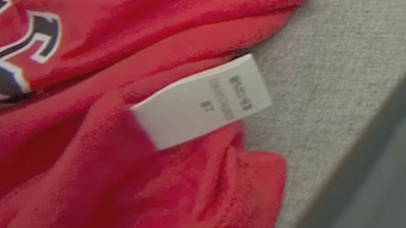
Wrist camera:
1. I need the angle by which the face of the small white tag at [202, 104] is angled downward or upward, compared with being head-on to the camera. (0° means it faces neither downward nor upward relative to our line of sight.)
48° down
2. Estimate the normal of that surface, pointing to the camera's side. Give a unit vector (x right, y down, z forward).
x=0.22, y=0.73, z=-0.65
